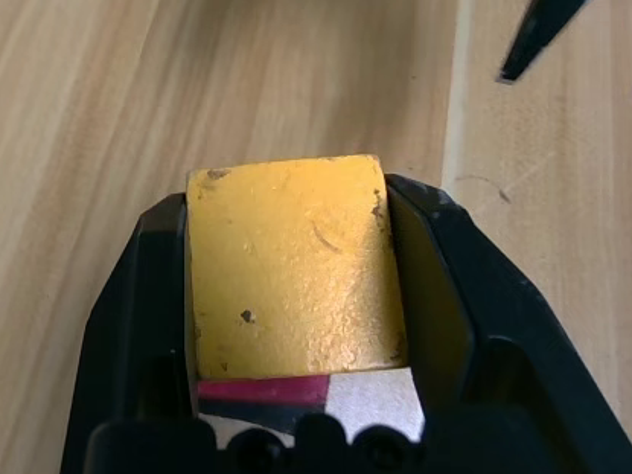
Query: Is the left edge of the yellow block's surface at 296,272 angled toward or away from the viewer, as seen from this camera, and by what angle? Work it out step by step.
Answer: Normal (right, down, forward): [0.08, -0.22, -0.97]
Result: 3° toward the viewer.
